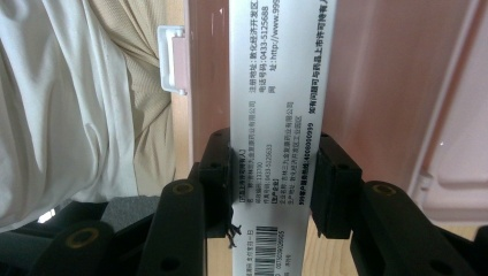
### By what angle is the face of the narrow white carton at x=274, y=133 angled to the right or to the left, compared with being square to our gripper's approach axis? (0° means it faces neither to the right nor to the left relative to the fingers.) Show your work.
Normal (right, down, forward): x=-0.03, y=0.35, z=-0.94
Fingers: x=-0.01, y=-0.30, z=0.96
Result: 2 deg left

